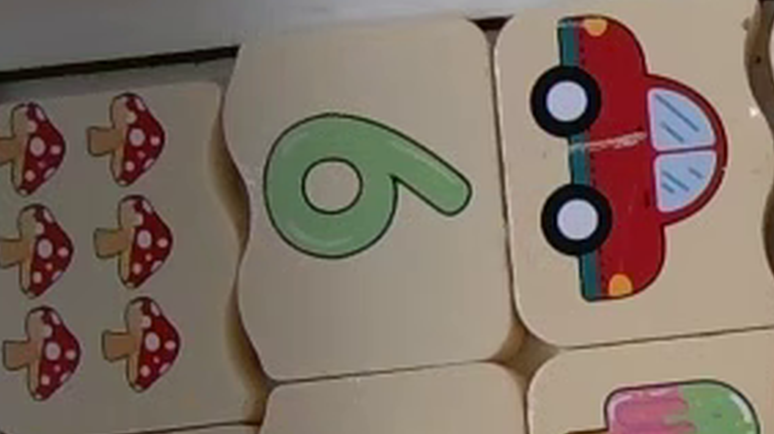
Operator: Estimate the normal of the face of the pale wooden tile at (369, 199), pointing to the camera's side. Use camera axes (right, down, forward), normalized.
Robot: (-0.40, -0.25, -0.88)
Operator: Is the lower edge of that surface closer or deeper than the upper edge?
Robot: closer
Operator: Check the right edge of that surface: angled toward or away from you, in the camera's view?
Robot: toward
